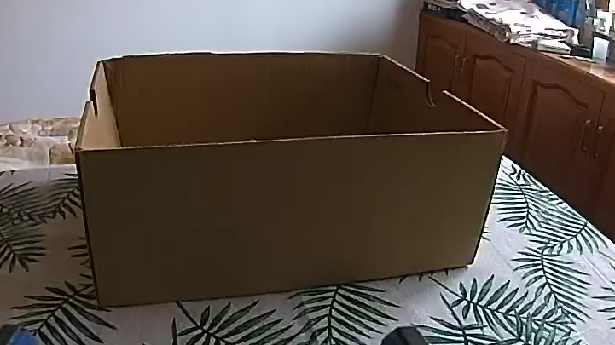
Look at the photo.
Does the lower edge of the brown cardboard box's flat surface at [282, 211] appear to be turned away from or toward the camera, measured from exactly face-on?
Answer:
Away.
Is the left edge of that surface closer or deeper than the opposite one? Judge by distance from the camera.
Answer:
Closer.
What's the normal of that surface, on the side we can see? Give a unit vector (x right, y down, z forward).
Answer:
(0.30, 0.46, -0.83)
